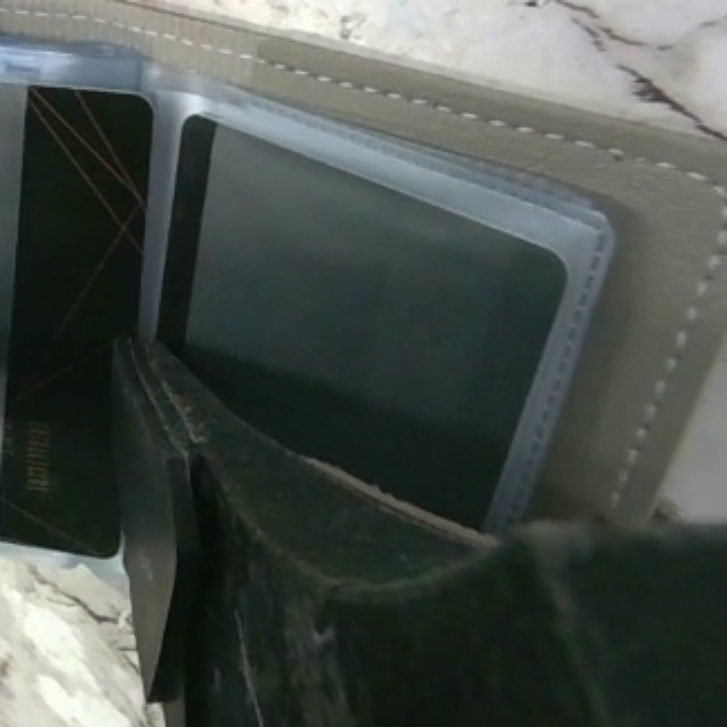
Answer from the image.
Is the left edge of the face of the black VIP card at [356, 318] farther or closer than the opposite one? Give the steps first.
Normal (right, down, forward): (-0.39, 0.37, -0.84)
Result: farther
